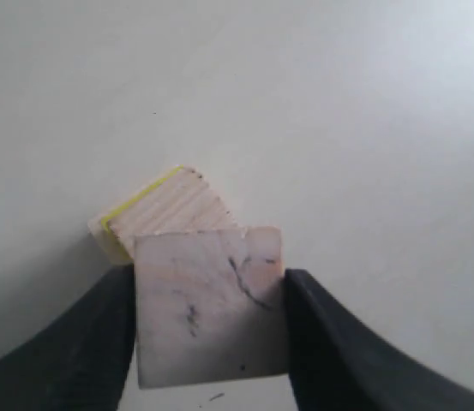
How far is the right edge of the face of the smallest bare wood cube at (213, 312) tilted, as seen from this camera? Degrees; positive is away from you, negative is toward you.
8

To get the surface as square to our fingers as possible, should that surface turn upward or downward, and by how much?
turn it 27 degrees down

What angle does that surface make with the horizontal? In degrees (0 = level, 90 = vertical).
6 degrees

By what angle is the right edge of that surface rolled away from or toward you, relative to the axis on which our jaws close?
7 degrees away

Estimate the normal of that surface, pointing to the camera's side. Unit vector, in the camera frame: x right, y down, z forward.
(0.19, -0.06, -0.98)

